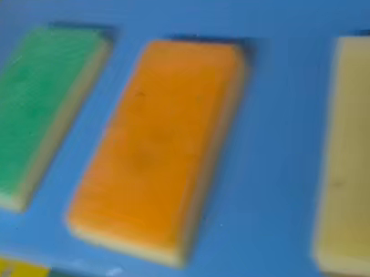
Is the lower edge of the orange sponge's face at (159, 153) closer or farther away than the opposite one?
Closer
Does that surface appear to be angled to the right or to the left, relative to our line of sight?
Left
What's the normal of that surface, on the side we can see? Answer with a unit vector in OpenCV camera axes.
(-0.34, -0.58, -0.75)
